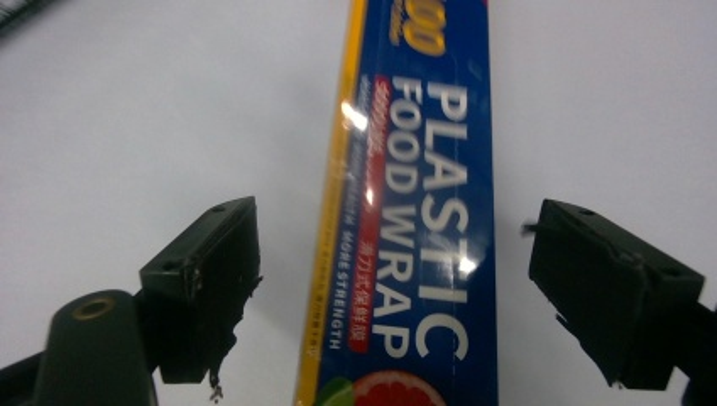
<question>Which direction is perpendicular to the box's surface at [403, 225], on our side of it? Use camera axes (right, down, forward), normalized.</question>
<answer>[0.06, -0.33, -0.94]</answer>
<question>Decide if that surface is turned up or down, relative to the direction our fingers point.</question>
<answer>up</answer>
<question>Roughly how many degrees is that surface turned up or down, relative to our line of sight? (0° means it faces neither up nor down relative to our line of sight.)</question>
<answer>up by 16°</answer>
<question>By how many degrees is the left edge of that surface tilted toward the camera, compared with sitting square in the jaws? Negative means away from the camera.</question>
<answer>3</answer>
